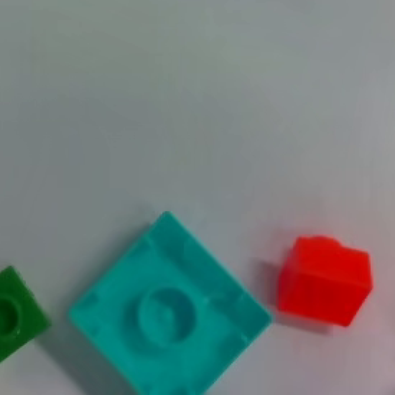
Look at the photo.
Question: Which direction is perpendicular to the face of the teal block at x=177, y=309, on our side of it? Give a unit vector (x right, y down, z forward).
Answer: x=0.09, y=-0.05, z=-0.99

